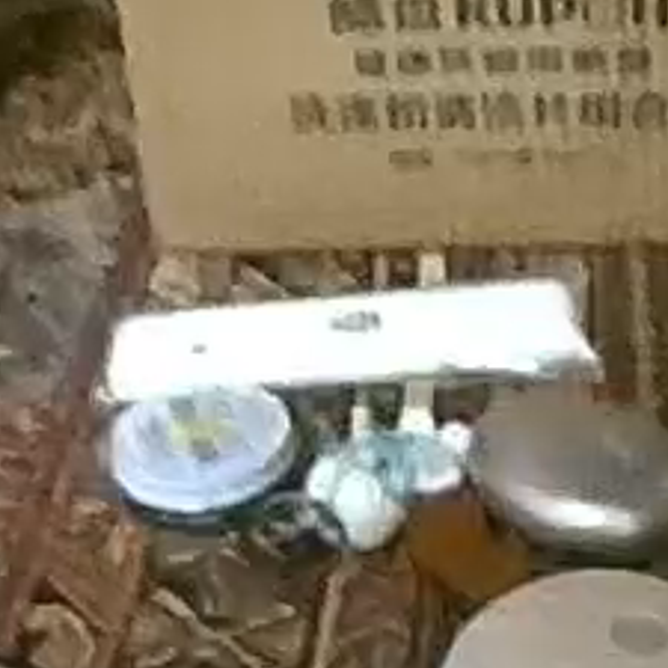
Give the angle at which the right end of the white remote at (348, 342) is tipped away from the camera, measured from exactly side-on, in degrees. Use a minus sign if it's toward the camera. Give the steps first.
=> Ends: right (595, 321); left (102, 362)
Axis, left to right (right, down, forward): x=1.00, y=-0.08, z=-0.04
Result: -2
